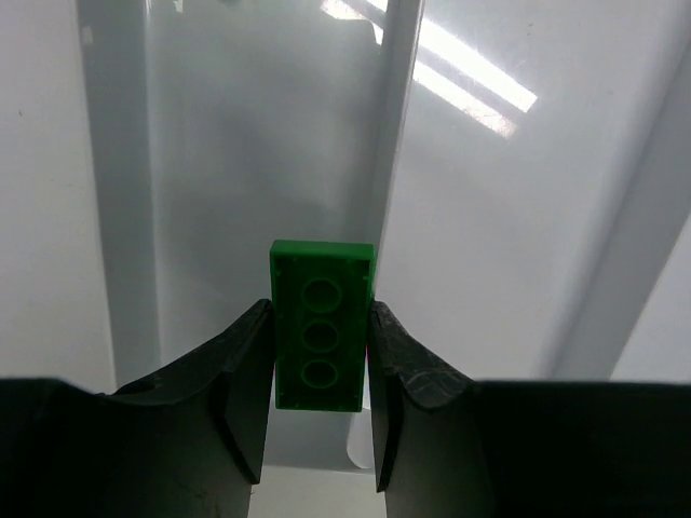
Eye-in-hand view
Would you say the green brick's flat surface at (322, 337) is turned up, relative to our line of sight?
No

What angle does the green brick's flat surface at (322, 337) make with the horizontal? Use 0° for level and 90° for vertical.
3°

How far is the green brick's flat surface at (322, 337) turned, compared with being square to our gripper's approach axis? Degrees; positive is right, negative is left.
-3

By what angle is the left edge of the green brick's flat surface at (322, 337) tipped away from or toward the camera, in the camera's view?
6° away

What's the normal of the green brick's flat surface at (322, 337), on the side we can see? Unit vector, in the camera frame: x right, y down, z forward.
(-0.03, 0.39, -0.92)

